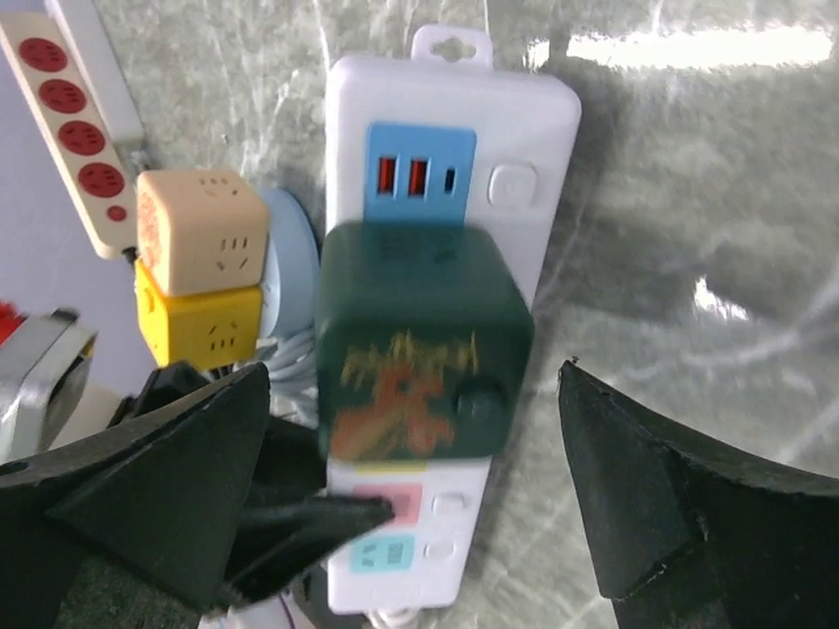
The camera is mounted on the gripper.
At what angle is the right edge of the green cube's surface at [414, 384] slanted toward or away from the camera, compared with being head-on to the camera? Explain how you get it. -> Normal (right, down, forward): [0.09, 0.49, -0.87]
Result: Away from the camera by 6 degrees.
